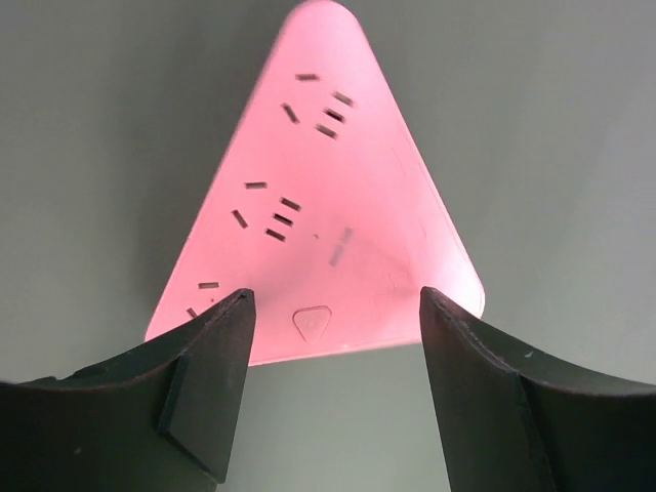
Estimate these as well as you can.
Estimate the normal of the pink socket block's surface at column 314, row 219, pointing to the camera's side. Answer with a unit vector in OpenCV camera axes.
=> [0.06, 0.26, -0.96]
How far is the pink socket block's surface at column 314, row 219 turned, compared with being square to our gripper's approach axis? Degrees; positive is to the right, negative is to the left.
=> 6
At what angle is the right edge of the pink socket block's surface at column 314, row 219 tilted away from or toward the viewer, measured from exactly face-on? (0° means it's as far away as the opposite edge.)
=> away from the viewer by 1 degree
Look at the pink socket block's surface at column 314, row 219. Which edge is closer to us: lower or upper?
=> the upper edge
